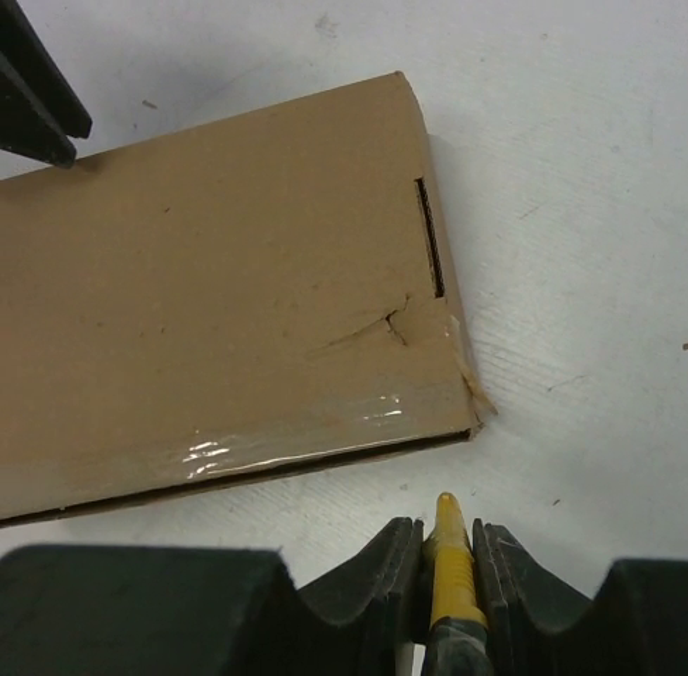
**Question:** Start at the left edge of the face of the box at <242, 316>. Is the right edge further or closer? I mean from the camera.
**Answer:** closer

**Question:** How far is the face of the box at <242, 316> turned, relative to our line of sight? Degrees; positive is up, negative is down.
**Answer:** 10

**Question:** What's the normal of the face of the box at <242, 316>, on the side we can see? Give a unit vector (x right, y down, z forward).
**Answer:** [-0.32, -0.12, -0.94]

